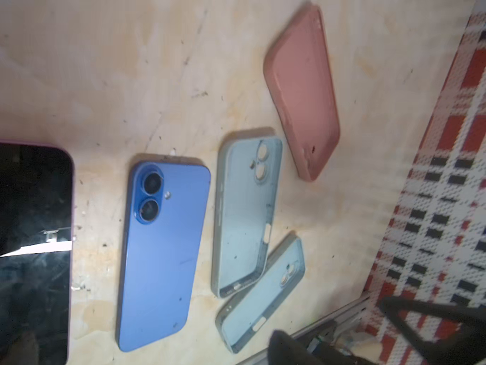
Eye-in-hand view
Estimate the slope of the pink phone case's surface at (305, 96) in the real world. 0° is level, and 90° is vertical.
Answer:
0°
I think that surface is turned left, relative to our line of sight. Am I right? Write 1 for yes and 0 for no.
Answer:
0
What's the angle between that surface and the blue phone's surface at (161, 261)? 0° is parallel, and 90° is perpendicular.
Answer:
1°
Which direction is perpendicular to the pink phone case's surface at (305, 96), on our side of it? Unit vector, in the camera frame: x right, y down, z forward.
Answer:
[0.78, 0.21, -0.59]
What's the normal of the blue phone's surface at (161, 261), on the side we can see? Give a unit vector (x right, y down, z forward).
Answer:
[0.77, 0.22, -0.60]
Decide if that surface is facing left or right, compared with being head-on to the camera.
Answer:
right
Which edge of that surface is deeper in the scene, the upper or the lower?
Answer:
lower
